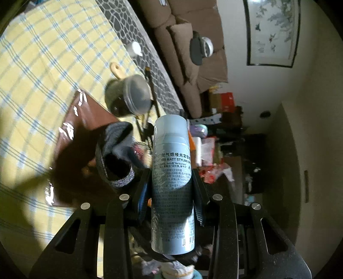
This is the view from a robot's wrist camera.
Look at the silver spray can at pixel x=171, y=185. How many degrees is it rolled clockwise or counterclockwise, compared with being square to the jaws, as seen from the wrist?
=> Counterclockwise by 2 degrees
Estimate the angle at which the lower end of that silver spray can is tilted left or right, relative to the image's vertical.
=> Right by 1 degree
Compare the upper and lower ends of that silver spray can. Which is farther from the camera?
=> The upper end
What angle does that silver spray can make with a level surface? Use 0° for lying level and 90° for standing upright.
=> 6 degrees
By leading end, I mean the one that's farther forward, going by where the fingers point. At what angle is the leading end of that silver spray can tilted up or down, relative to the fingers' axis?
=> Up by 46 degrees
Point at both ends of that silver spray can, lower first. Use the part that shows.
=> x=173, y=254 and x=170, y=114
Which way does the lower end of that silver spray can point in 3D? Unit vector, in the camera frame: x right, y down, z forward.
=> (0.03, 0.88, -0.47)
